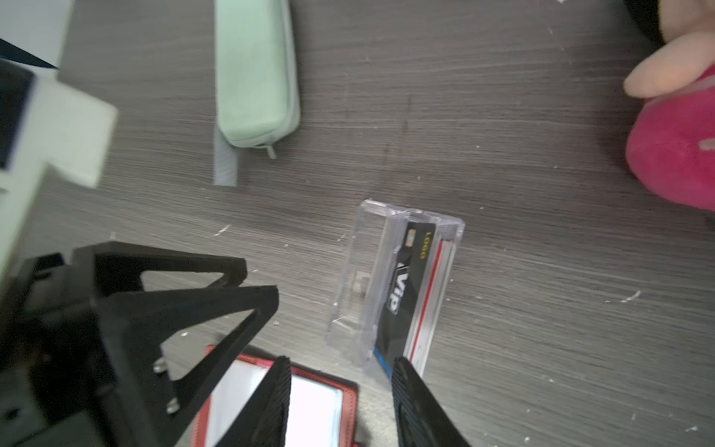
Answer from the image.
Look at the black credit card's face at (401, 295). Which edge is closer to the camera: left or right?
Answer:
The right edge
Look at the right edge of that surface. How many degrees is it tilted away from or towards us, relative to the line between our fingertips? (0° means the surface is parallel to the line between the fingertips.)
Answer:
69 degrees towards us
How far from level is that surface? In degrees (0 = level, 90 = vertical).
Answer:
56 degrees
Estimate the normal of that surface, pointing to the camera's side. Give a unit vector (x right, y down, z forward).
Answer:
[-0.92, -0.26, -0.29]
